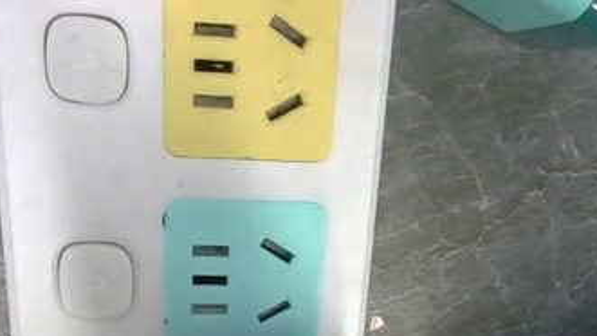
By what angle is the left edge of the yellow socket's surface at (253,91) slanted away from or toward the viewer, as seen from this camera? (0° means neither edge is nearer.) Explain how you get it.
Normal (right, down, forward): [0.18, 0.08, -0.98]
Result: 7° toward.
